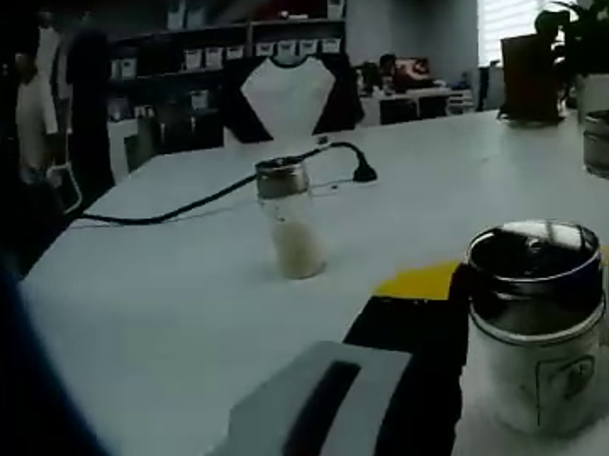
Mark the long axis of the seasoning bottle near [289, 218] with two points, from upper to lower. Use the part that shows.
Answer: [277, 158] and [307, 276]
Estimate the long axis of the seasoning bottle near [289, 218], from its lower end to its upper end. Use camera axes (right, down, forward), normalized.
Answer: (-0.22, -0.92, -0.33)
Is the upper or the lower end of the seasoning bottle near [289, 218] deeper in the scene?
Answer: lower
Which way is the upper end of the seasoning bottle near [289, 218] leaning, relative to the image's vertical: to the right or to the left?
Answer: left
